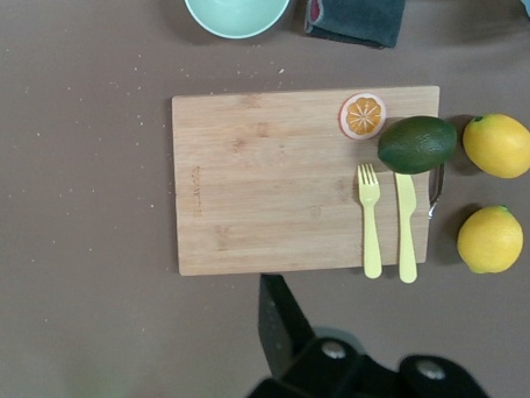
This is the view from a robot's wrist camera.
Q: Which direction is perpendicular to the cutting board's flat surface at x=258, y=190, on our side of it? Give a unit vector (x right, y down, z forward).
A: [0.22, 0.36, -0.91]
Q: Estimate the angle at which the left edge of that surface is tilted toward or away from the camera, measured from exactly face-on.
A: toward the camera by 13 deg
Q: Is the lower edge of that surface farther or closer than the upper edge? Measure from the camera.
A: farther
